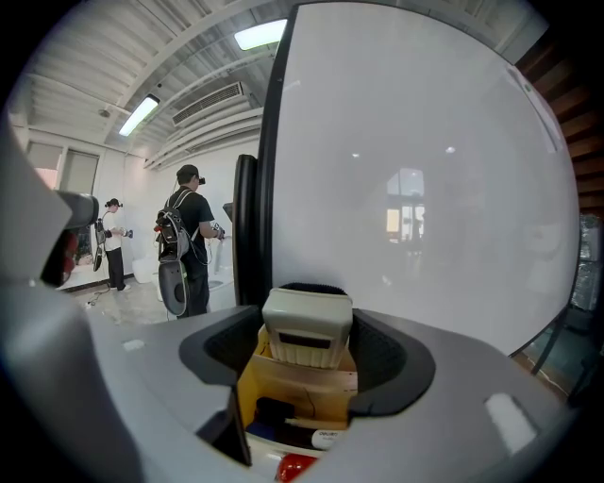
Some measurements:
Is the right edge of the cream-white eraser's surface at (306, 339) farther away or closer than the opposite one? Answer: Closer.
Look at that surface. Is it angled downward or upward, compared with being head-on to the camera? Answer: Downward.
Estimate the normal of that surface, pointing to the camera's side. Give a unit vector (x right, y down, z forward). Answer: [-0.18, 0.31, -0.93]
